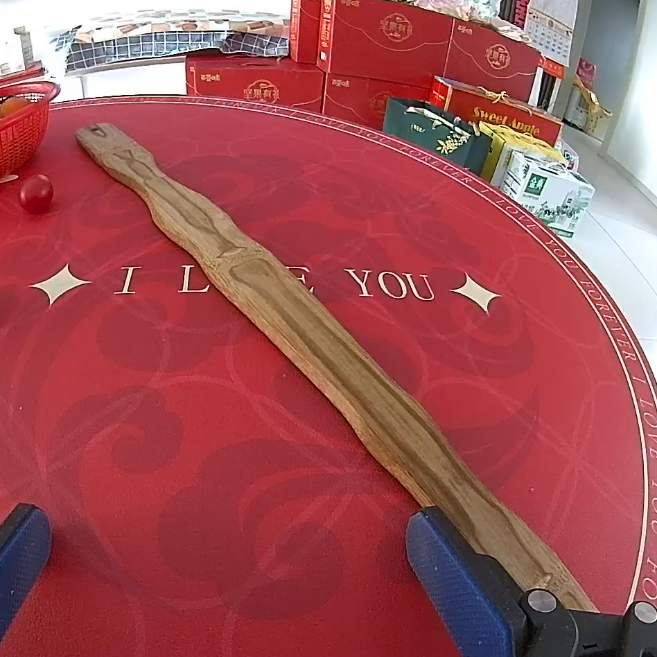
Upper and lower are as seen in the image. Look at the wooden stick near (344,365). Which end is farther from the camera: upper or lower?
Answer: the upper end
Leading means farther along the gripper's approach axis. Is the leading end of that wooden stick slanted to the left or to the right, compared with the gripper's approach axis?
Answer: to the left
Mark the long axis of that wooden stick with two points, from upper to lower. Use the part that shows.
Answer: (77,131) and (573,631)
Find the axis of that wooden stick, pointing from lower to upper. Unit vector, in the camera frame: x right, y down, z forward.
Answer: (-0.66, -0.61, 0.44)
